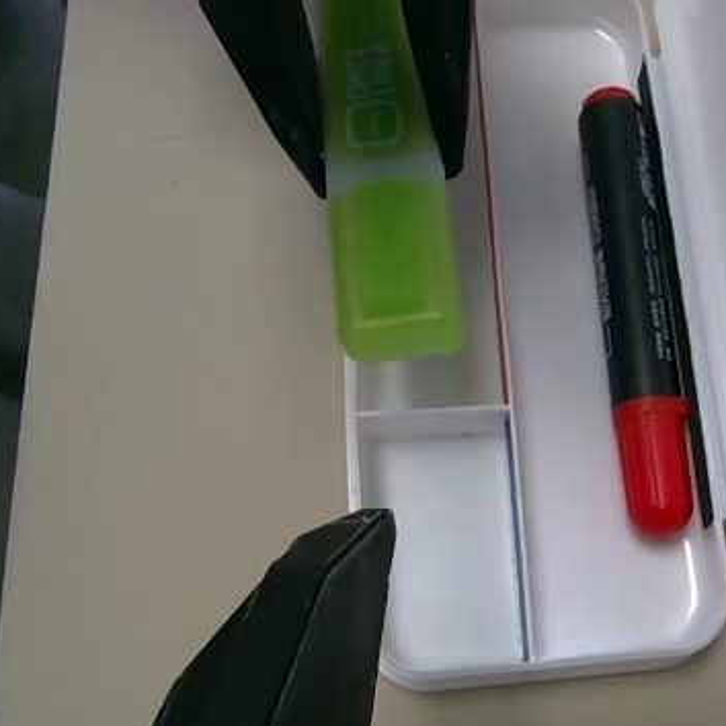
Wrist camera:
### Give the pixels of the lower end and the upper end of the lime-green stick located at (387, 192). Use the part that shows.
(405, 359) and (367, 0)

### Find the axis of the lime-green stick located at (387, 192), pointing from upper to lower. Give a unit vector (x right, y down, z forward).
x=0.07, y=0.90, z=-0.42

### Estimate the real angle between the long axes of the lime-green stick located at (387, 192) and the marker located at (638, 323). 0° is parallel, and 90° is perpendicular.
3°

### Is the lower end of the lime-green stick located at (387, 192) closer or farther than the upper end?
closer

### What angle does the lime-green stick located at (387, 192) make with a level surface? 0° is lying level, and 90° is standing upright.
0°

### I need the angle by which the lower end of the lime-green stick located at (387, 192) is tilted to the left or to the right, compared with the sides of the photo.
to the right by 6°

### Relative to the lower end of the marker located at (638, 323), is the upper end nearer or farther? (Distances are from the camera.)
farther

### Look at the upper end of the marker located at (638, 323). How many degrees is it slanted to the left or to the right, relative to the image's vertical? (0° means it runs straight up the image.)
to the left by 8°

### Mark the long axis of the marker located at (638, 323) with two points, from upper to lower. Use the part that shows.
(605, 88) and (668, 537)

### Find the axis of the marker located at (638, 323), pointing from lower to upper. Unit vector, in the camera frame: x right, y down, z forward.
x=-0.03, y=-0.92, z=0.39

